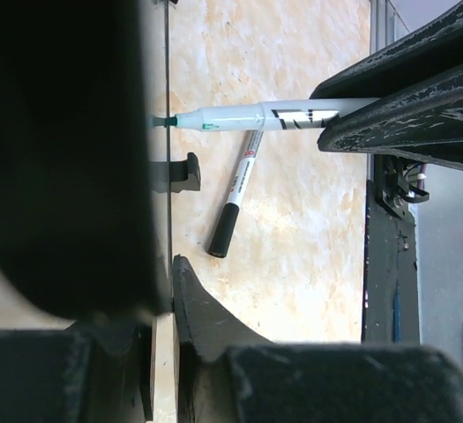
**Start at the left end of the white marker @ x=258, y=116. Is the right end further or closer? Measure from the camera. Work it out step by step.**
Ends: right x=378, y=107; left x=153, y=124
Axis, left to right (right, down, forward): [0.96, -0.10, 0.27]
Result: further

